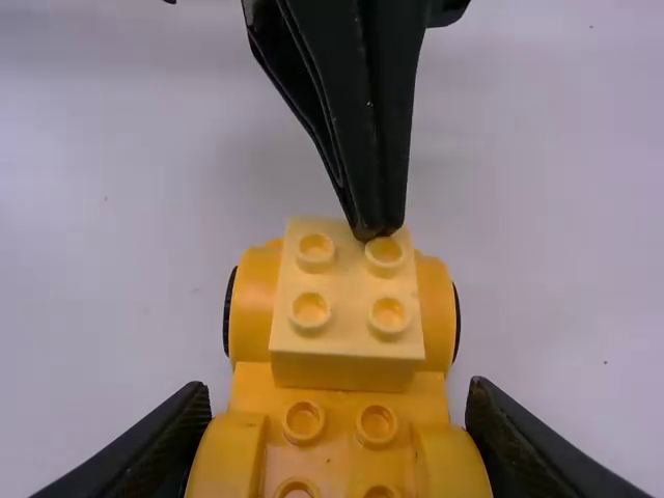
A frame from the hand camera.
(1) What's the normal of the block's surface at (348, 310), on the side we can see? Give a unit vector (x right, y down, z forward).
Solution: (0.03, -0.51, -0.86)
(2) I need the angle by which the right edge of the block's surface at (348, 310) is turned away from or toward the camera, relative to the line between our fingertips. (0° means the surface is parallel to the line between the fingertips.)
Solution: 2 deg away
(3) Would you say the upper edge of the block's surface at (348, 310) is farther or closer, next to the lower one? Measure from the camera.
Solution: farther
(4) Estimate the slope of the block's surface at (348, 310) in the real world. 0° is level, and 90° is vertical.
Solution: 11 deg
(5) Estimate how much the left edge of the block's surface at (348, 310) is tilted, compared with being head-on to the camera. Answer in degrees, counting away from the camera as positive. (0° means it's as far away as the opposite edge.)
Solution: -4
